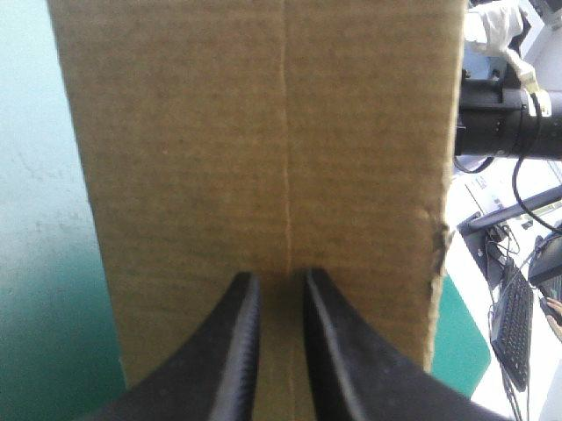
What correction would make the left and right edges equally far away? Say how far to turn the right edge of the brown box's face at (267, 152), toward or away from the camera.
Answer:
Turn it 15° away from the camera
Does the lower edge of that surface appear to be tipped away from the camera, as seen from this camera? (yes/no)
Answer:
Yes
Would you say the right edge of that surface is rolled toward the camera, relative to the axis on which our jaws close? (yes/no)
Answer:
Yes
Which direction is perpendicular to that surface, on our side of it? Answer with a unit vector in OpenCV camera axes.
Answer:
(-0.22, 0.36, -0.91)
